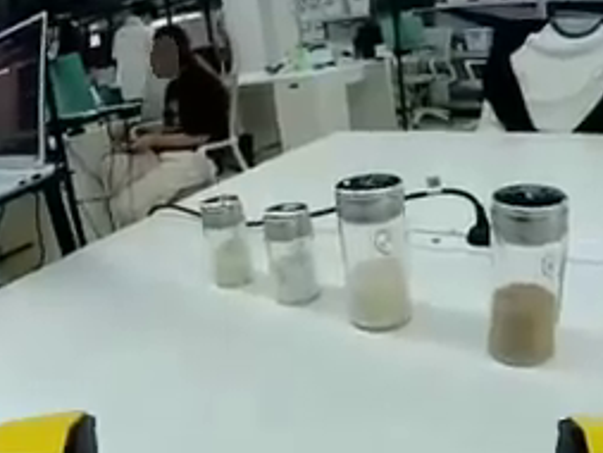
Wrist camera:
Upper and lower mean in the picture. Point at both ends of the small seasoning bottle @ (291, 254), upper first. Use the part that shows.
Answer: (285, 203) and (297, 305)
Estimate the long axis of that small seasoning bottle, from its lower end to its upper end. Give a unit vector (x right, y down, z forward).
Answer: x=-0.10, y=-0.95, z=-0.30
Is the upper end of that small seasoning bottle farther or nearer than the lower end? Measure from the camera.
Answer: Nearer.
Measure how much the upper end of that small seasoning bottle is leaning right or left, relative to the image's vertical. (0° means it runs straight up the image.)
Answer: 6 degrees left.
